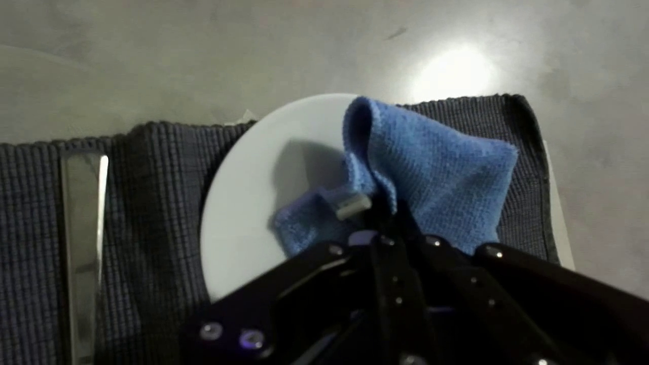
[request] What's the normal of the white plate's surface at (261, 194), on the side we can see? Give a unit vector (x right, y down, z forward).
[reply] (0.39, -0.06, -0.92)
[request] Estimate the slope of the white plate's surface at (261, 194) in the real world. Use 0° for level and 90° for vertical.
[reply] 6°
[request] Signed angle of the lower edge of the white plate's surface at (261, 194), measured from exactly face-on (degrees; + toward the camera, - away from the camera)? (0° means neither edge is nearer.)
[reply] 2
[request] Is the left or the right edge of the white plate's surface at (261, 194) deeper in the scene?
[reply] Right
